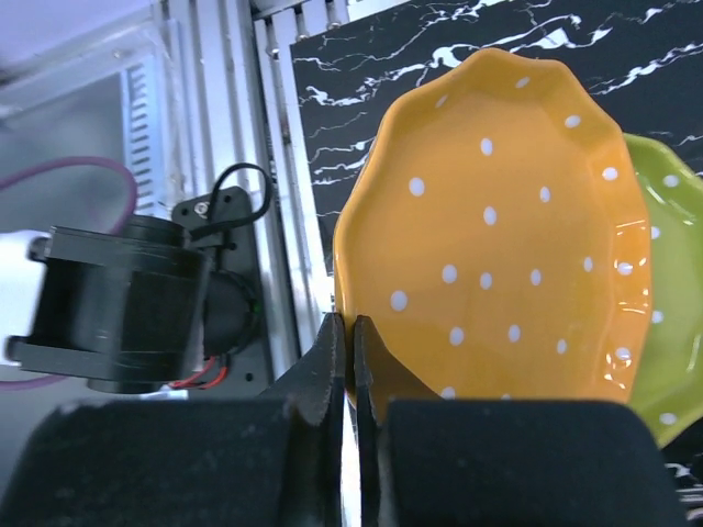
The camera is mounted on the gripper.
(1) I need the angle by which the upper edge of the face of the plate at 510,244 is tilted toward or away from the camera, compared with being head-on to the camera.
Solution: Away by 6 deg
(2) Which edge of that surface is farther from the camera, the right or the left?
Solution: Right
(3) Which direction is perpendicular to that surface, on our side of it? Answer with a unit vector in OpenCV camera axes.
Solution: (0.38, -0.04, -0.92)
